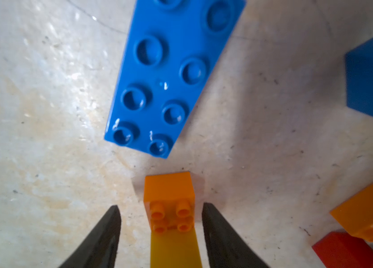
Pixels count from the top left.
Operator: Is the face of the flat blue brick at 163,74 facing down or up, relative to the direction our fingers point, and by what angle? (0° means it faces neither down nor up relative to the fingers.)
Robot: 4° down
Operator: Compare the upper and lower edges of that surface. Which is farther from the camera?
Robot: lower
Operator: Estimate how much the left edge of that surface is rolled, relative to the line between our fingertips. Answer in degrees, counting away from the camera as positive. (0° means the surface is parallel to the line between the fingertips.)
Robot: -3
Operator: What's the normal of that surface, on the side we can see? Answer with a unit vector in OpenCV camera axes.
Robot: x=0.19, y=0.52, z=-0.83
